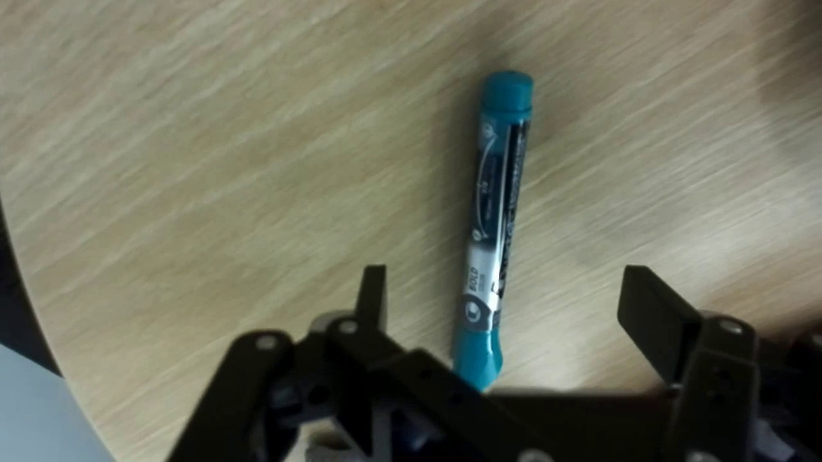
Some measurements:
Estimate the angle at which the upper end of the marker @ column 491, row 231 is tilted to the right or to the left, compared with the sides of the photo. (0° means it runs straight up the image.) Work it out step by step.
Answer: Ends: upper column 510, row 70; lower column 473, row 388
Result: 7° right
